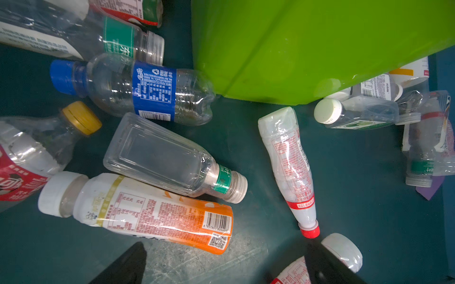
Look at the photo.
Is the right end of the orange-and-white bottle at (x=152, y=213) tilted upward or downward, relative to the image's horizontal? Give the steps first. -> Ends: right (x=232, y=233); left (x=43, y=187)
Result: down
